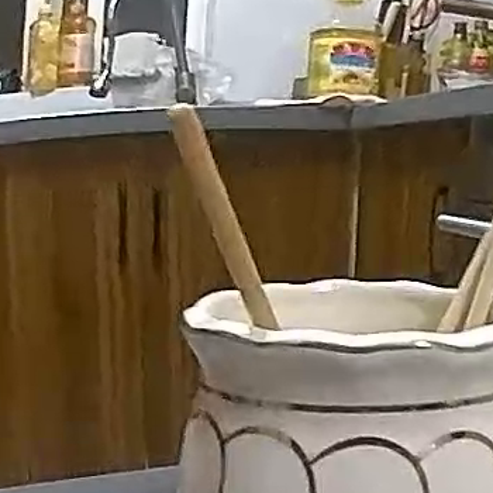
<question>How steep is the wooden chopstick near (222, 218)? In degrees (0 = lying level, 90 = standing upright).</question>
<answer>64°.</answer>
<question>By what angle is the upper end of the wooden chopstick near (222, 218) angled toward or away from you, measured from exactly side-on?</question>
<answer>19° toward.</answer>
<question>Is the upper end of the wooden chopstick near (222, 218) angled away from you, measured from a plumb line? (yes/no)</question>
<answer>No.</answer>
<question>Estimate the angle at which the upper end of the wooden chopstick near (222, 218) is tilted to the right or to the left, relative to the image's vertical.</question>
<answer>22° left.</answer>
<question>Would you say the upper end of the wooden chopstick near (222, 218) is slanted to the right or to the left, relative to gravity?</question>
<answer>Left.</answer>
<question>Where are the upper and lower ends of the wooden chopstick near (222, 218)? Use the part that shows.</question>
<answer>(176, 104) and (269, 333)</answer>
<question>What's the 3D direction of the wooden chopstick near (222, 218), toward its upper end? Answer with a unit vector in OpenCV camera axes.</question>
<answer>(-0.35, -0.86, -0.36)</answer>
